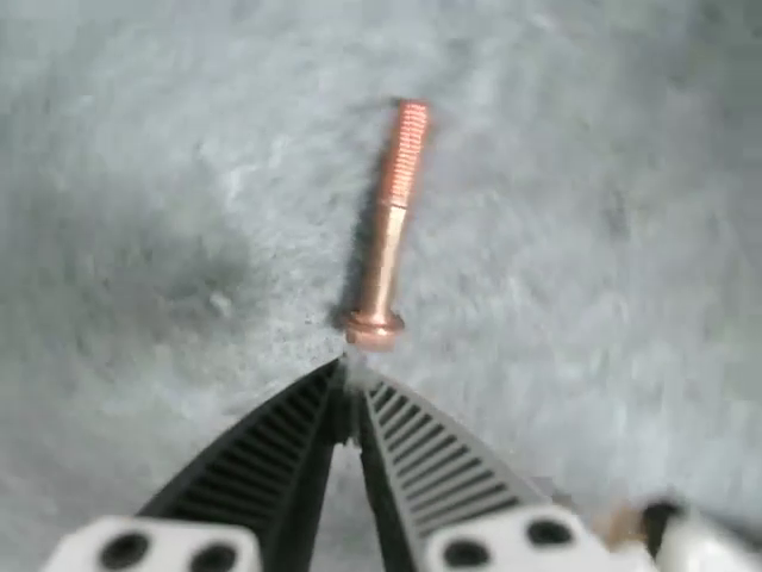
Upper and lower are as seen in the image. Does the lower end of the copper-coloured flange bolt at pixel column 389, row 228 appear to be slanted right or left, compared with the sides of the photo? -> Left.
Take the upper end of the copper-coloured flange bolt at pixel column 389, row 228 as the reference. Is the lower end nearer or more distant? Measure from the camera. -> More distant.
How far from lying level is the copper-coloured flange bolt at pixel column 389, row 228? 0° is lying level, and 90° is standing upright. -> 4 degrees.
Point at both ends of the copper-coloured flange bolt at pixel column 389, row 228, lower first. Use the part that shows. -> column 368, row 349 and column 412, row 100
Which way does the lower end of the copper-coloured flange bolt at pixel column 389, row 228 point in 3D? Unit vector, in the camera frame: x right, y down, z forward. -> x=-0.17, y=0.95, z=0.27
